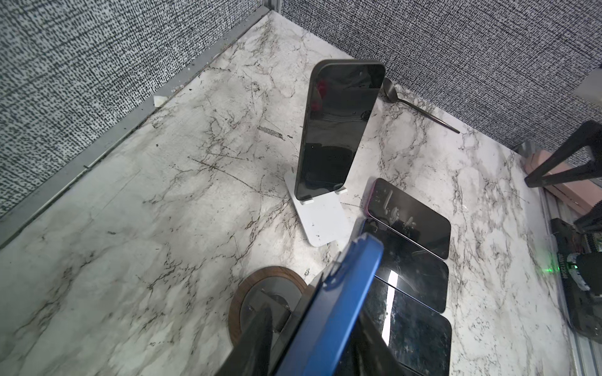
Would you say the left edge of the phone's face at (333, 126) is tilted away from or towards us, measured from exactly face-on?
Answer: Towards.
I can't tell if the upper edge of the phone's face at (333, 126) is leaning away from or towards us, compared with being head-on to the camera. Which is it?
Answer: Towards.
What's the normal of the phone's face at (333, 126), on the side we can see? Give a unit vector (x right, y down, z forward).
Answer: x=0.38, y=0.71, z=-0.59
